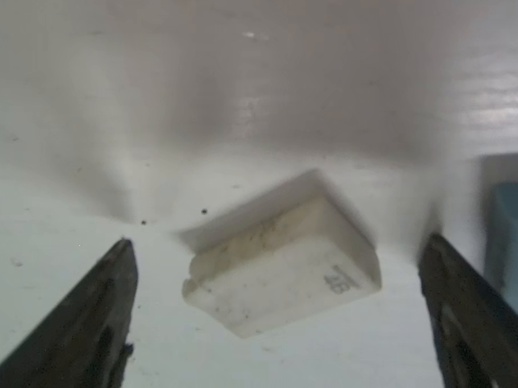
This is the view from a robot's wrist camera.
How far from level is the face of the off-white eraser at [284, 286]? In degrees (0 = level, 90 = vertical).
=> 2 deg
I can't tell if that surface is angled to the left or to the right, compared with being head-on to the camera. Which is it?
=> to the left
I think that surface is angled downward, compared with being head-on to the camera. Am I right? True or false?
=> true
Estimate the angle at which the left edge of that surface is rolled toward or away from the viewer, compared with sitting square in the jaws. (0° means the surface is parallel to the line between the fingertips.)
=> 7 deg away from the viewer
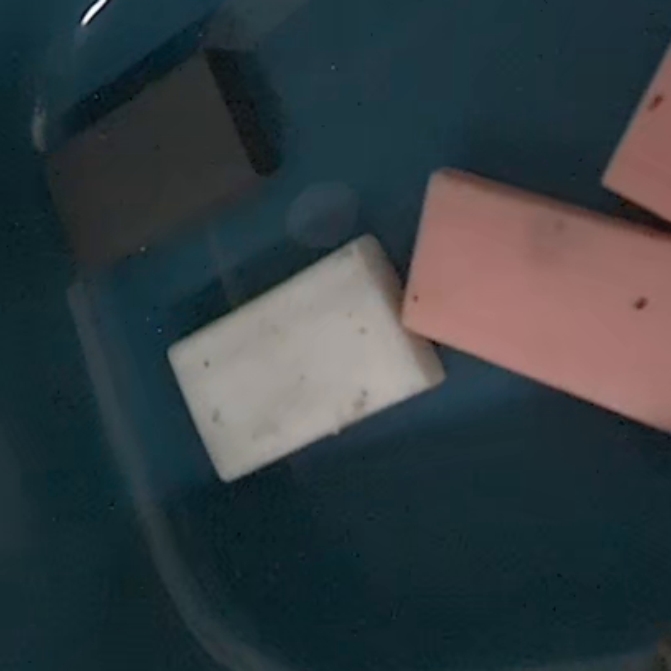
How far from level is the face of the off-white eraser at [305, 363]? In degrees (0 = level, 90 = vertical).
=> 1 deg
